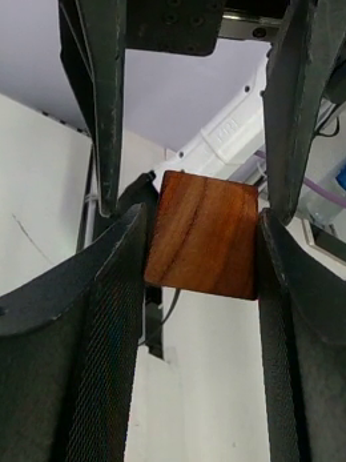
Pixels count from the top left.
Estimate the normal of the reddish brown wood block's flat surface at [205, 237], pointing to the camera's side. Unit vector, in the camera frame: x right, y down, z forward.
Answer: x=0.09, y=-0.55, z=-0.83
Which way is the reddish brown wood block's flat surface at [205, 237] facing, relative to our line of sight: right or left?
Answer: right
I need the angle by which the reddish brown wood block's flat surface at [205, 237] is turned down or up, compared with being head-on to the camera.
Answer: 33° up
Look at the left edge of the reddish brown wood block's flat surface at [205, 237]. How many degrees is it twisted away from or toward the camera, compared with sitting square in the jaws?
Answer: 9° toward
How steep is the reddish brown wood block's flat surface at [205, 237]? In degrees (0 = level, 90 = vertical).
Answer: 31°
